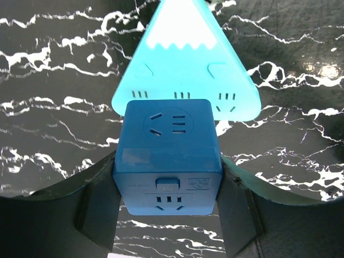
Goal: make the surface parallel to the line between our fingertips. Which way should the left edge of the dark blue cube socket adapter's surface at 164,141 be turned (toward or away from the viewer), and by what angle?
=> Turn it 2° toward the viewer.
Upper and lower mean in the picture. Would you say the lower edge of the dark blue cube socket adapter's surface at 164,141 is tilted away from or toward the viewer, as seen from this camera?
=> Toward.
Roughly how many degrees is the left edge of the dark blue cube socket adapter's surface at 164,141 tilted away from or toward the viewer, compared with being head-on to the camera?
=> 4° away.
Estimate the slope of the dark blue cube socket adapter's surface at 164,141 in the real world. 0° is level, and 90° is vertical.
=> 69°.
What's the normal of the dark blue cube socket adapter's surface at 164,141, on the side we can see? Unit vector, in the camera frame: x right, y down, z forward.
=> (-0.03, -0.62, -0.78)
